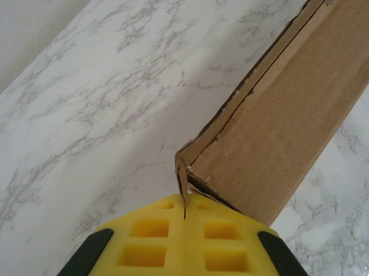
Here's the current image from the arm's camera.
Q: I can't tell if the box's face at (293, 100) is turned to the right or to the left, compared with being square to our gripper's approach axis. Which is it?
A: right
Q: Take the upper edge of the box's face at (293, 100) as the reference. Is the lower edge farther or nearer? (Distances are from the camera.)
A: nearer
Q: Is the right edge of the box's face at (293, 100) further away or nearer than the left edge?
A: further away
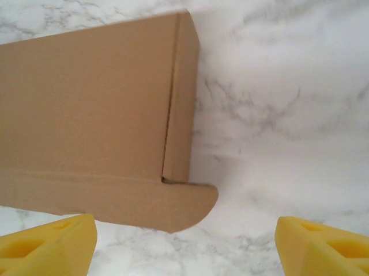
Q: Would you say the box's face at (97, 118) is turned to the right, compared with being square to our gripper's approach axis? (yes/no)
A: no
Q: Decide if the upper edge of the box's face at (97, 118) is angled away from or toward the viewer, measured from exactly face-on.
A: away
